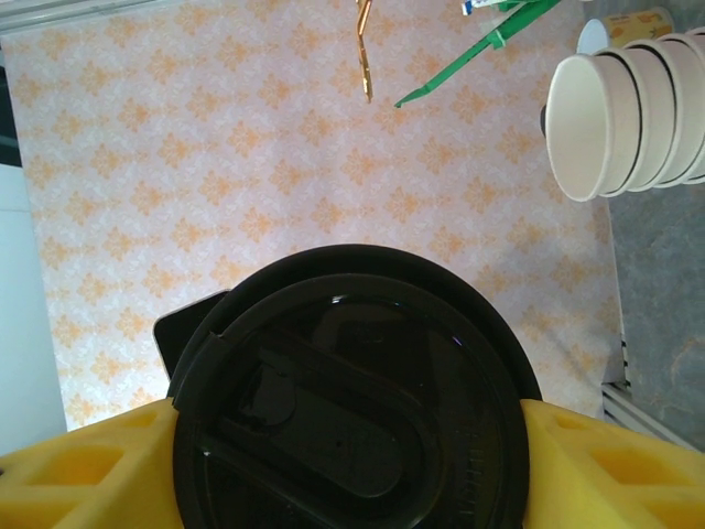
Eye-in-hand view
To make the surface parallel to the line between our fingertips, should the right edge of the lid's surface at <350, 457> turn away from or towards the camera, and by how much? turn it 1 deg away from the camera
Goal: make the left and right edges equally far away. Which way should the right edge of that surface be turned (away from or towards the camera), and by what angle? turn it 2 deg away from the camera
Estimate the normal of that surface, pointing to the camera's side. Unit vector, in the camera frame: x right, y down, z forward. (-0.03, -0.21, -0.98)
